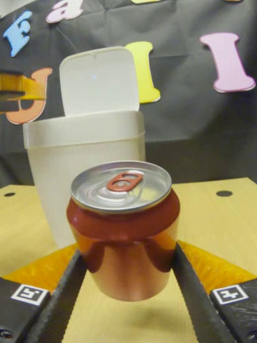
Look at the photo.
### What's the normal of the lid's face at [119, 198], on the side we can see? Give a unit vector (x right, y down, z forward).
(-0.05, -0.84, -0.53)

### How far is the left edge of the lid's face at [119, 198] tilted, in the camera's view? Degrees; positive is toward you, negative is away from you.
-7

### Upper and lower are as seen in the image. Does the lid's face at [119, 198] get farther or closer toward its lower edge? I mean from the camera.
Closer.

